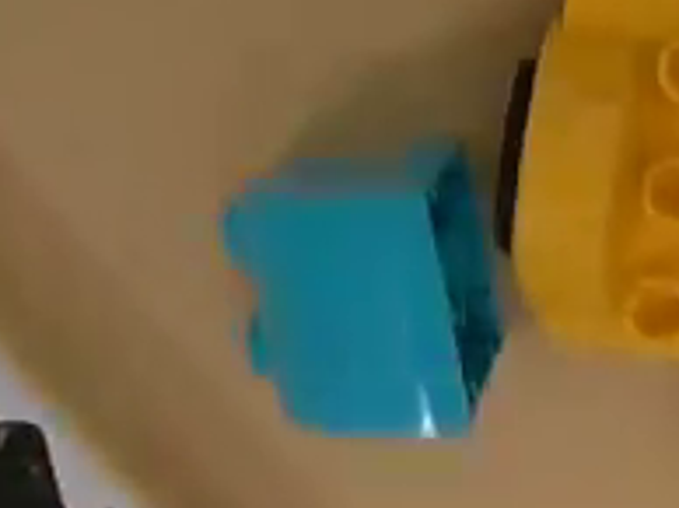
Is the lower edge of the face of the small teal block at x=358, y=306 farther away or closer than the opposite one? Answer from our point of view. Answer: farther away
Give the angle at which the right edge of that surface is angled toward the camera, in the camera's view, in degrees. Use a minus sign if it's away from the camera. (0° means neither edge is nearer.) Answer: 20
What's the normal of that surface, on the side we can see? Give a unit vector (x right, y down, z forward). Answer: (-0.33, 0.35, -0.88)
